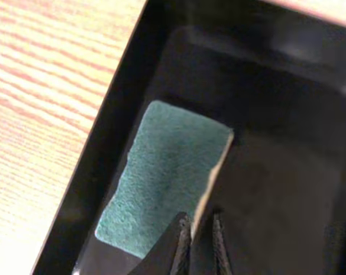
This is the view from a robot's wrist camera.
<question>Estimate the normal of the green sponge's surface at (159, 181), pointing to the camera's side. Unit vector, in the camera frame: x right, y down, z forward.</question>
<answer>(-0.06, -0.17, -0.98)</answer>
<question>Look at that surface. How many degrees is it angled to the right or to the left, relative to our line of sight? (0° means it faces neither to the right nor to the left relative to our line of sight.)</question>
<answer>left by 7°</answer>
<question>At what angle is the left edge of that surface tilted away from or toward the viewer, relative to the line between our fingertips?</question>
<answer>toward by 3°</answer>
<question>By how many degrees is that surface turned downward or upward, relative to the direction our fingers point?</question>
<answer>up by 36°</answer>
